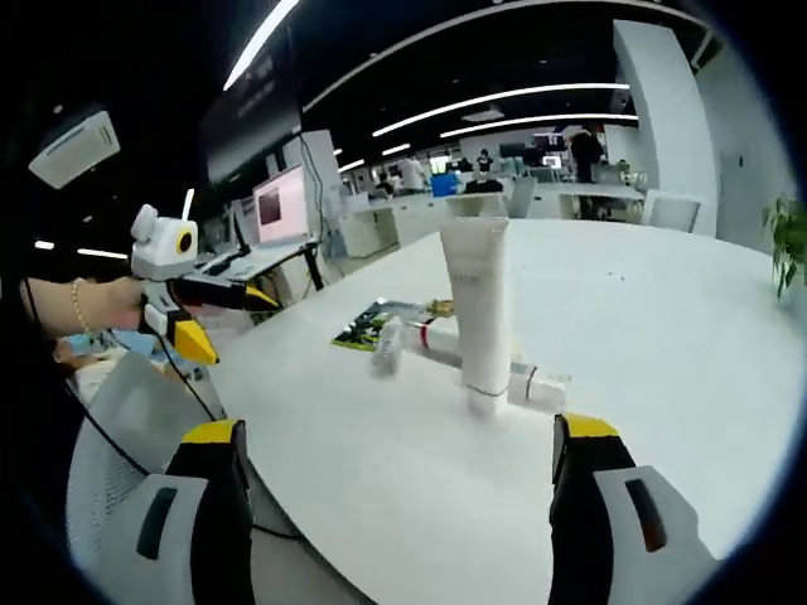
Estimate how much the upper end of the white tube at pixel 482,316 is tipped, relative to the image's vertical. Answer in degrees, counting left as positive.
5
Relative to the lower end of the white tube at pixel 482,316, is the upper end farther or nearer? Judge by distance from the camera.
nearer
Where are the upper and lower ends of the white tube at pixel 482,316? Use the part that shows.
470,218 and 487,415
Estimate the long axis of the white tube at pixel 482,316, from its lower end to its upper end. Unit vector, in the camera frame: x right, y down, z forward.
(-0.21, -0.91, -0.36)
